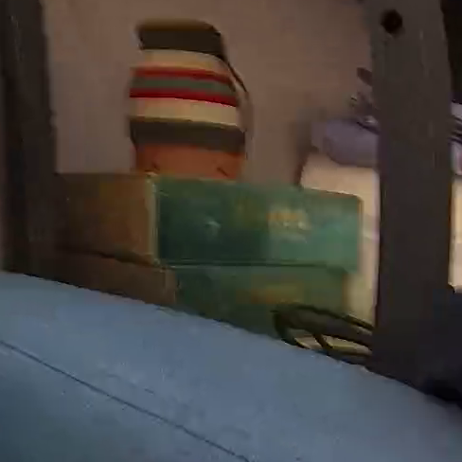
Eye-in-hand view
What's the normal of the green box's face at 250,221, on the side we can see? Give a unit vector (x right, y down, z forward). (0.68, -0.01, -0.73)
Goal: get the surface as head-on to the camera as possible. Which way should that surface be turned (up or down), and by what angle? Turn it 2 degrees down.
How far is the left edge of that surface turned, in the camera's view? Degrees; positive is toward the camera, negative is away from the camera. 45
